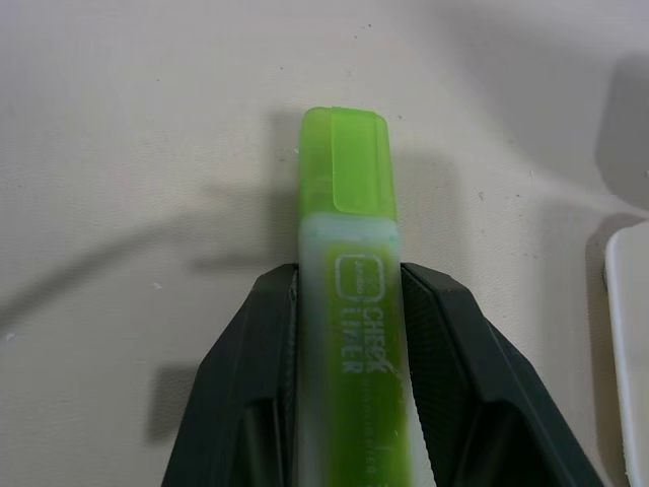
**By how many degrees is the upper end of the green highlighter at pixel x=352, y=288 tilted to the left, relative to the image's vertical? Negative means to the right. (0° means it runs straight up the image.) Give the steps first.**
Ends: upper x=345, y=106; lower x=358, y=486
Result: 2

